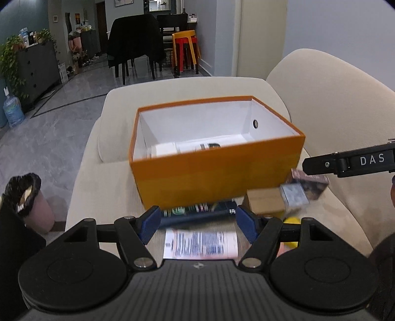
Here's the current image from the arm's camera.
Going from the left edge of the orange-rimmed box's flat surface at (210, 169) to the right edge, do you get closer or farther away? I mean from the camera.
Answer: Farther away
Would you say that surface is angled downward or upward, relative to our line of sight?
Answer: Downward
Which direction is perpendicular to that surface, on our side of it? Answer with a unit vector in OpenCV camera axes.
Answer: (0.22, 0.57, -0.79)
